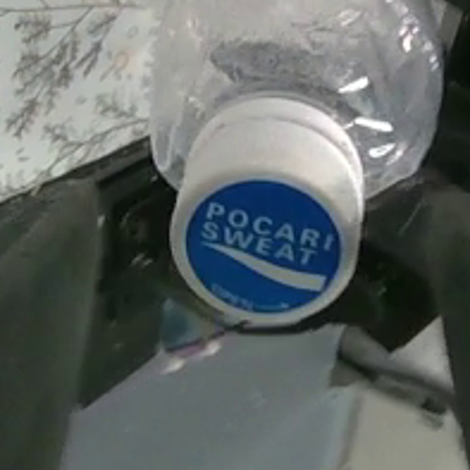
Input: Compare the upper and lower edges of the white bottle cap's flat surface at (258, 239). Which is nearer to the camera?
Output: Upper
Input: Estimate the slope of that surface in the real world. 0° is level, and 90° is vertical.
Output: 63 deg
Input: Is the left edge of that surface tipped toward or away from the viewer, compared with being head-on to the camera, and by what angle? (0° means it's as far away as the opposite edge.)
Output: Away by 6 deg
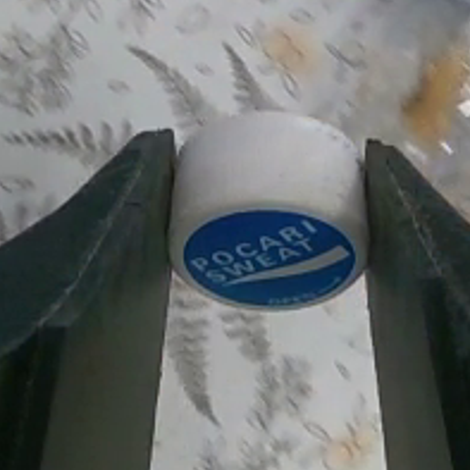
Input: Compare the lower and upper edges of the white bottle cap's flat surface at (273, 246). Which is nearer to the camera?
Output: Upper
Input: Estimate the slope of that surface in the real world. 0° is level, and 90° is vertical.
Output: 46 deg
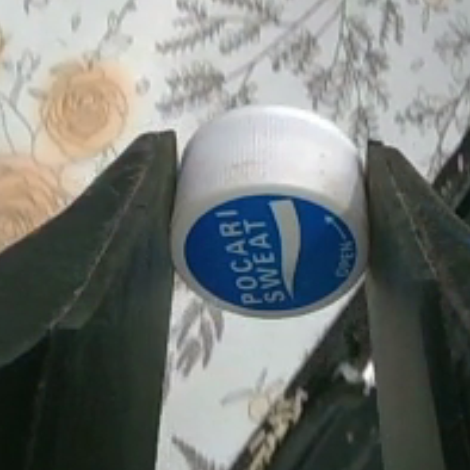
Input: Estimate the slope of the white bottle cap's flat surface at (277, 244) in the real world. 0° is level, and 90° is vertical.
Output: 43 deg
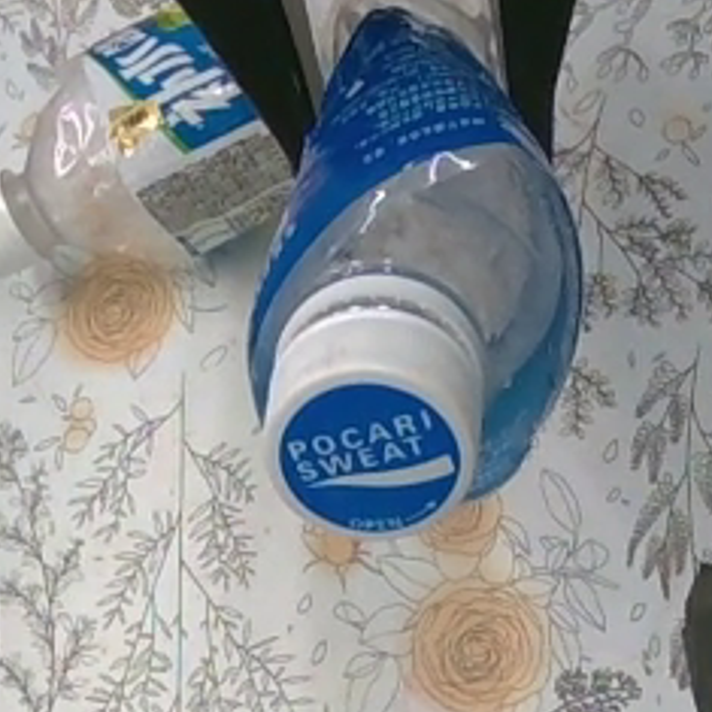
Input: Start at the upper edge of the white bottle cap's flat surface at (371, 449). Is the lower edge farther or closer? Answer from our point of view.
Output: Farther
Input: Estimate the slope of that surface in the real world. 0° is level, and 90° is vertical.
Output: 53 deg
